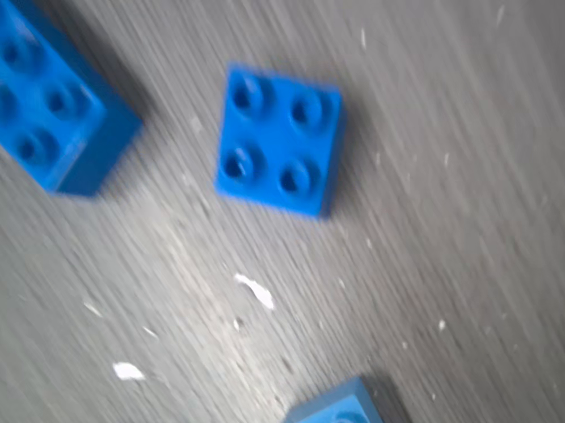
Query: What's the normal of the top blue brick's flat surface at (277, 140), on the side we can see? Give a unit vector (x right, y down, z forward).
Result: x=-0.25, y=-0.06, z=-0.97
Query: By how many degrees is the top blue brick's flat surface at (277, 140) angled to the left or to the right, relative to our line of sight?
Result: 15 deg to the left
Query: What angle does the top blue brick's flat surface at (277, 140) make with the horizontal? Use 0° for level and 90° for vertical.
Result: 2 deg
